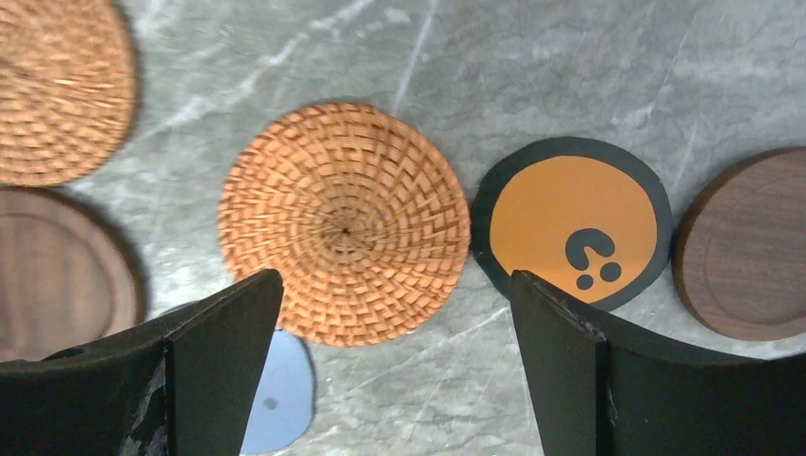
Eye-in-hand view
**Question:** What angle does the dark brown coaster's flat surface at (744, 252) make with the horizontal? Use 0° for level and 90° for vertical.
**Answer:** 1°

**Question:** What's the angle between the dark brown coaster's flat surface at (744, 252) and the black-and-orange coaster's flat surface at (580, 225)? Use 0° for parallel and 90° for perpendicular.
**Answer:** 2°

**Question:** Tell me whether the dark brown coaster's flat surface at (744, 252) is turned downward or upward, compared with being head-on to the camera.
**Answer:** Down

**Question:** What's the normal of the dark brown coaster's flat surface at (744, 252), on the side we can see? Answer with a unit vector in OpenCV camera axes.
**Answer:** [0.01, 0.28, -0.96]

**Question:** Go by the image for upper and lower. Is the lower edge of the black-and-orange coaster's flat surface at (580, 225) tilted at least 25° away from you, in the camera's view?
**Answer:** No

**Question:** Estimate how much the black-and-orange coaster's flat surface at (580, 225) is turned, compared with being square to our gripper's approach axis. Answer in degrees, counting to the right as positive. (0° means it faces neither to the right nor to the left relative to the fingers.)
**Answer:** 1

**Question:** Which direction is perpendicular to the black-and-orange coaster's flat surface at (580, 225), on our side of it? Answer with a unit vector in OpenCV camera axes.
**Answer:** [-0.01, 0.26, -0.97]

